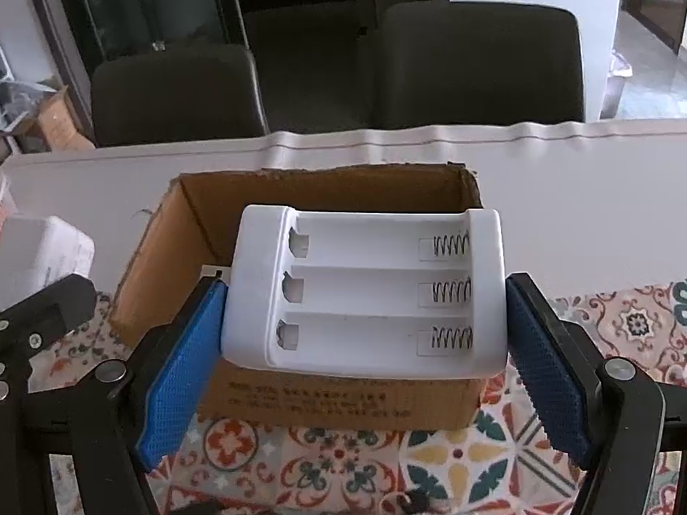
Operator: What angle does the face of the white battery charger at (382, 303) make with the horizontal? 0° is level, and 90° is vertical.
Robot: 25°
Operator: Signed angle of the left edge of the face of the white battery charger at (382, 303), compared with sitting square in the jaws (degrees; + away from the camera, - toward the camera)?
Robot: 6
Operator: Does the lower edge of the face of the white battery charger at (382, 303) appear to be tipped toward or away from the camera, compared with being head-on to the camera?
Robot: toward
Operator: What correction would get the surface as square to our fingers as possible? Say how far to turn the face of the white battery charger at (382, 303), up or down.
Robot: turn it down by 41°
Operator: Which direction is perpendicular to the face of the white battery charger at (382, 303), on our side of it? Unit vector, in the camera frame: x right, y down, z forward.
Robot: [-0.14, -0.24, -0.96]
